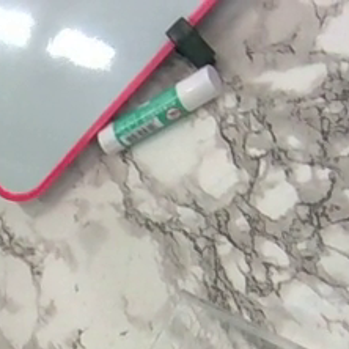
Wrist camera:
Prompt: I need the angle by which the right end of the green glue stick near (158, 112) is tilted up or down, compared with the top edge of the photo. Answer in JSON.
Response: {"direction": "up", "degrees": 30}

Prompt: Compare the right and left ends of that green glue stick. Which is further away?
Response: the left end

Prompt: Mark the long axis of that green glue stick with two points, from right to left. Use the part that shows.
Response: (219, 77) and (100, 145)

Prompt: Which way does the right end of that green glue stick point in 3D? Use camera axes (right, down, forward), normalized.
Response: x=0.85, y=-0.40, z=-0.35

